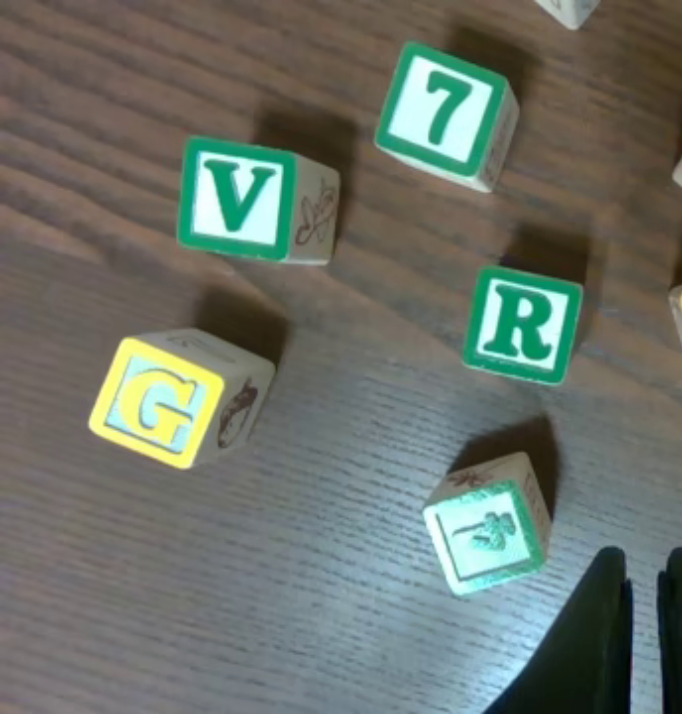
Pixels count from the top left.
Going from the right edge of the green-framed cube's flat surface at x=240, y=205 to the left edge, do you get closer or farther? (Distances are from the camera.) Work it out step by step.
Normal (right, down, forward): x=-0.34, y=0.11, z=-0.93
Result: Farther.
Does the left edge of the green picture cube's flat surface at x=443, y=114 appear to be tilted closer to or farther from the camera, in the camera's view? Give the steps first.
Normal (right, down, forward): x=-0.35, y=0.11, z=-0.93
Result: Farther.
